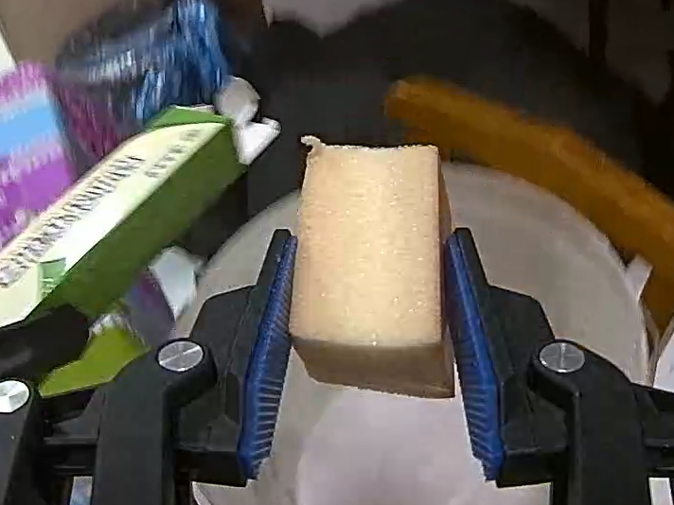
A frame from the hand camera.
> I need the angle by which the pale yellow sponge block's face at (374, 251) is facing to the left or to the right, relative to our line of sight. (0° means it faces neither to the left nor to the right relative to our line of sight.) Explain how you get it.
Normal (right, down, forward): (-0.19, -0.50, -0.84)
Result: Left by 9°
